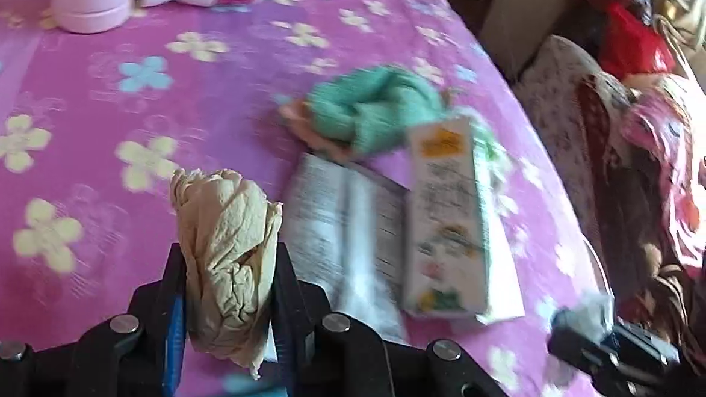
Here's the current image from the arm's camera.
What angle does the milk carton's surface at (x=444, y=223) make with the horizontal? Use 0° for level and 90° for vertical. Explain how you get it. Normal (right, down, forward): [-0.31, -0.41, -0.86]
Up: [0.48, -0.49, -0.73]
Result: 47°
